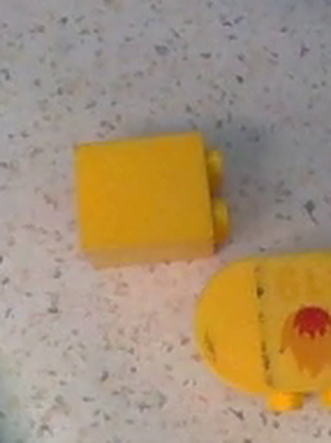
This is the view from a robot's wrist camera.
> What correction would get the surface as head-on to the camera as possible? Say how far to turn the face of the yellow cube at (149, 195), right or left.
Turn it 5 degrees right
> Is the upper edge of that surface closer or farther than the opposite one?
Farther
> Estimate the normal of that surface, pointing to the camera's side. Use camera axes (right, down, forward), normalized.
x=-0.07, y=-0.20, z=-0.98
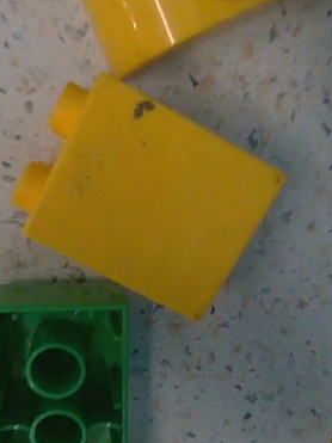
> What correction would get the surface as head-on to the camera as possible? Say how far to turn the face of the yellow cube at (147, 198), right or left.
Turn it 8 degrees left
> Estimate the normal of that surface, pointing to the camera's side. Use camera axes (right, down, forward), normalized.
x=0.17, y=0.12, z=-0.98
